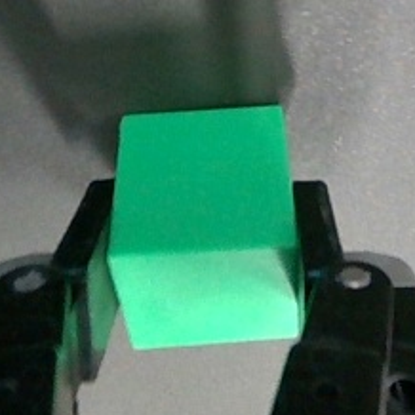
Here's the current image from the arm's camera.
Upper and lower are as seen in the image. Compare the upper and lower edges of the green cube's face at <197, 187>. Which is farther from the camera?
Upper.
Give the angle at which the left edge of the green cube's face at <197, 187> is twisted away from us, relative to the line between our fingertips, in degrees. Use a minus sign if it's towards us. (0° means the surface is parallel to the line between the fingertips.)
0
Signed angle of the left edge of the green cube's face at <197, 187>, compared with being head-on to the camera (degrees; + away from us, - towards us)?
5
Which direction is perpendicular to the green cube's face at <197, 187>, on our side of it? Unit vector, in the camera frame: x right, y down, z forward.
(-0.06, -0.55, -0.83)
